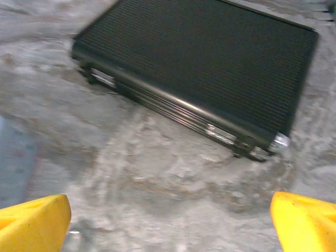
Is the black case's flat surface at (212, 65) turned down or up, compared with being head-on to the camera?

up

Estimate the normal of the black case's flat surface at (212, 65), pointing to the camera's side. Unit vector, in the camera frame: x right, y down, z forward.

x=0.01, y=-0.45, z=-0.89

